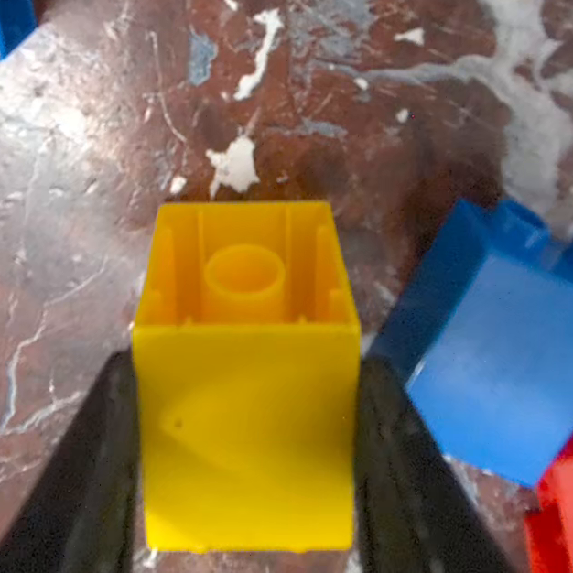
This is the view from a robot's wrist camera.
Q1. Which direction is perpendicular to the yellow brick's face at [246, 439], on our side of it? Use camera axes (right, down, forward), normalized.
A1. x=0.04, y=0.59, z=-0.81

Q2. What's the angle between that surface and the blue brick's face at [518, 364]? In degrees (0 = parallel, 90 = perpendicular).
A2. 1°

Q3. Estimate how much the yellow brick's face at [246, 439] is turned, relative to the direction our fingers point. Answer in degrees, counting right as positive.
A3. -1

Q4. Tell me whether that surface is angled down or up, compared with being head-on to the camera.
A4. down

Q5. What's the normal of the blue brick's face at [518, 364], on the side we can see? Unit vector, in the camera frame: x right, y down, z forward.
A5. x=0.05, y=0.60, z=-0.80

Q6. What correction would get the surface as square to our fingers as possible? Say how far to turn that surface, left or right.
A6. 0°

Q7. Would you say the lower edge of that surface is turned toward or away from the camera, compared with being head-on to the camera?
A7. away from the camera

